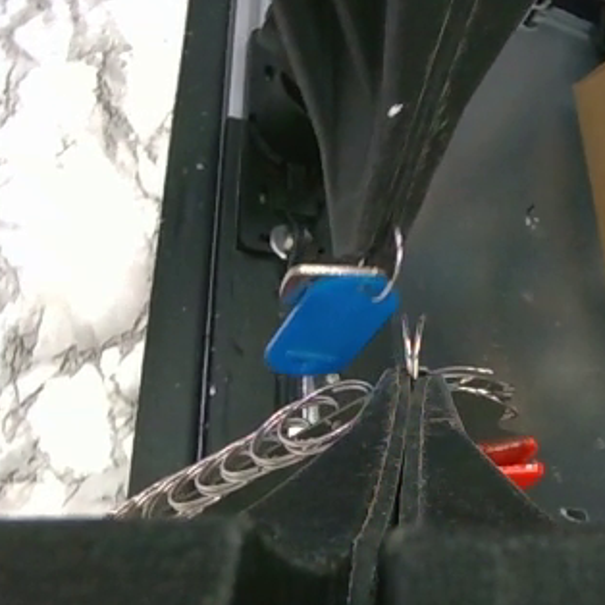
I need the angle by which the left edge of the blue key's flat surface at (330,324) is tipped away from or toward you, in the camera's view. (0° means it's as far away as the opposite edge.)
4° away
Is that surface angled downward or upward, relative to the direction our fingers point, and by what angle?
5° up
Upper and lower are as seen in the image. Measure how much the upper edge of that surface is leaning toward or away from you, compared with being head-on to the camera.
48° toward
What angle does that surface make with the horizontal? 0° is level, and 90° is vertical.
77°
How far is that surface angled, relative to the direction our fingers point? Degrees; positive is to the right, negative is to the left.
3
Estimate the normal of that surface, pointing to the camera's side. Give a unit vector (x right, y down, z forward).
(-0.08, 0.72, -0.69)
